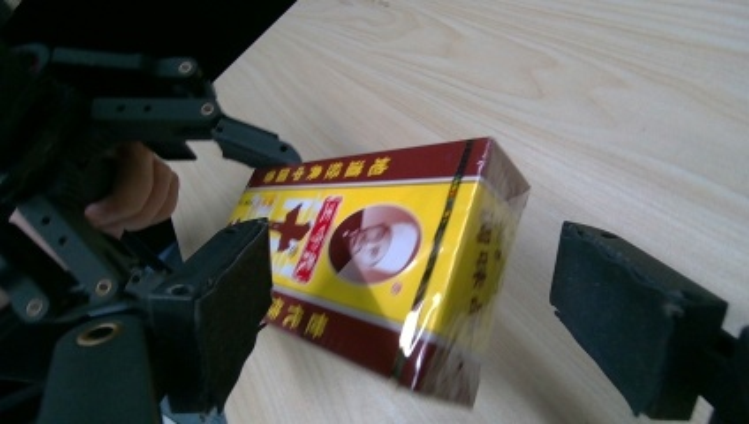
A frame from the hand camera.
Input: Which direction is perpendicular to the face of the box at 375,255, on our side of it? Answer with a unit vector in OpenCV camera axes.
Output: [-0.62, -0.41, -0.67]
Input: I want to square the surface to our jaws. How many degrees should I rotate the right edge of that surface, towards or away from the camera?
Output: turn it away from the camera by 39 deg
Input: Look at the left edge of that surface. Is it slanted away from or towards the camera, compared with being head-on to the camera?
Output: away
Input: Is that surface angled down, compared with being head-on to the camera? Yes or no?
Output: no
